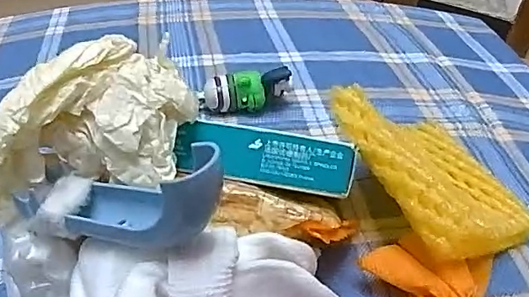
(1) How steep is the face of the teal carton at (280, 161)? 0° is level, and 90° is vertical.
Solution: 50 degrees
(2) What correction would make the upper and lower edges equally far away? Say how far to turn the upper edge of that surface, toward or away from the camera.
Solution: turn it toward the camera by 2 degrees
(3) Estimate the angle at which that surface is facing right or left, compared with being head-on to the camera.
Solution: left by 3 degrees
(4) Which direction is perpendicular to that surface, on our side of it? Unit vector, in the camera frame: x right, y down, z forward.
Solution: x=-0.09, y=-0.06, z=-0.99
